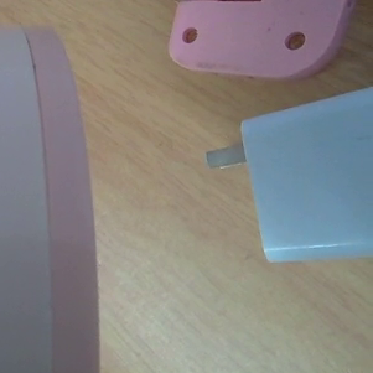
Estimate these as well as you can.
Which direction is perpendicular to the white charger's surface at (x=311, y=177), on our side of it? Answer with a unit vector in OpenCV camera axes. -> x=-0.36, y=0.04, z=-0.93
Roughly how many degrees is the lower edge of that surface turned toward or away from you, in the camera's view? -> 1° away
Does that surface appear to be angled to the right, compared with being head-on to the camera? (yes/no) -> No
